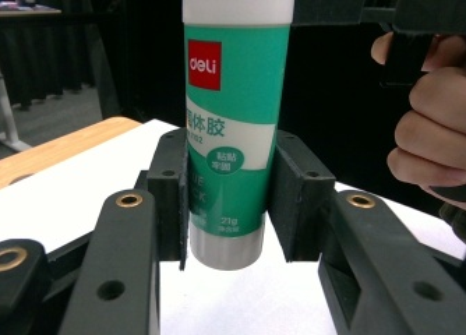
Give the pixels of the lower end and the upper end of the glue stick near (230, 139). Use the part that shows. (222, 268) and (239, 0)
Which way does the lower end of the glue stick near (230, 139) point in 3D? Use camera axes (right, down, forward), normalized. (-0.06, 0.90, 0.43)
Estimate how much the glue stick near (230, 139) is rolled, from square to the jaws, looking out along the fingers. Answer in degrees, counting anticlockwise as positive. -1
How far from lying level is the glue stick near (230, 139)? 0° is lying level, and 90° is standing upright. 84°.
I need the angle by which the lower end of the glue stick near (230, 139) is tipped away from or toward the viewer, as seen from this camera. 24° away from the viewer.
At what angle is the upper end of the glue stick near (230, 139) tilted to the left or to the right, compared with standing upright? 4° to the left.
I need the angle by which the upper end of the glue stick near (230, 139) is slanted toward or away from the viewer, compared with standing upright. 5° away from the viewer.
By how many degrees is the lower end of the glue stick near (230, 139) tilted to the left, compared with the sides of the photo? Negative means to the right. 4
